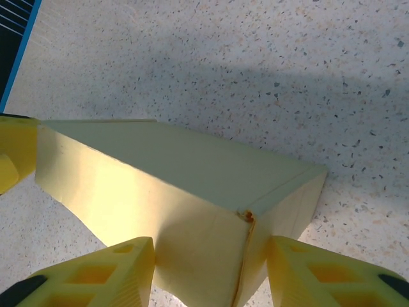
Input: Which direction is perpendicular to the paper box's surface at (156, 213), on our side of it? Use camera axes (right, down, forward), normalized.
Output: x=-0.59, y=0.04, z=-0.81
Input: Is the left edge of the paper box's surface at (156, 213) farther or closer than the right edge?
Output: farther
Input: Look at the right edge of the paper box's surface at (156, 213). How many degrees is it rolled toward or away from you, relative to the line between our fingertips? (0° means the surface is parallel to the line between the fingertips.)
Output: toward by 35 degrees
